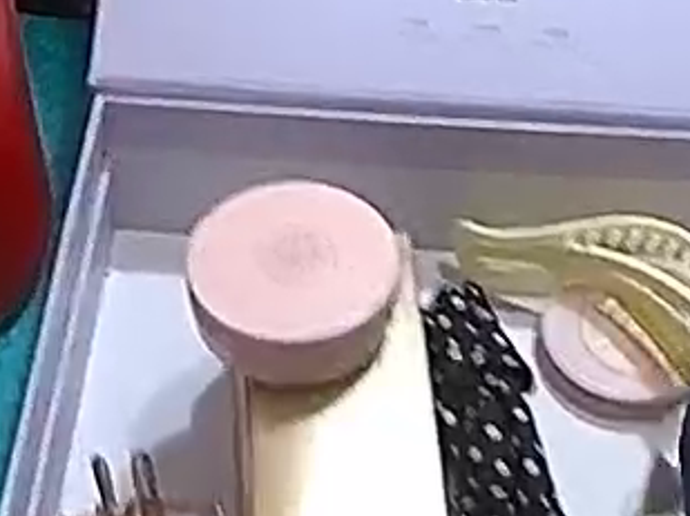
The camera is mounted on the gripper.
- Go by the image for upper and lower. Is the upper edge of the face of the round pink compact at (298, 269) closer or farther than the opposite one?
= farther
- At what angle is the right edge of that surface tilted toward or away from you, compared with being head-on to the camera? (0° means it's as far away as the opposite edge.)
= 0°
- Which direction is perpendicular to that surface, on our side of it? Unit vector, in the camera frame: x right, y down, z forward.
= [0.02, -0.64, -0.77]
